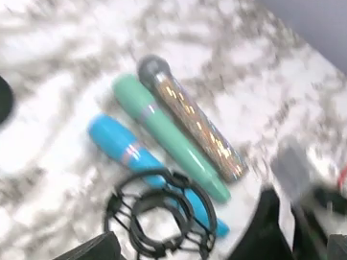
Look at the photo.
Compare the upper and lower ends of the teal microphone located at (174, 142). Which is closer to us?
The lower end.
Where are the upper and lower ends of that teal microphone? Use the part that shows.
(116, 79) and (227, 200)
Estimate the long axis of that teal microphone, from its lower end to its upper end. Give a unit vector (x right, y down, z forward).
[-0.66, -0.71, 0.25]
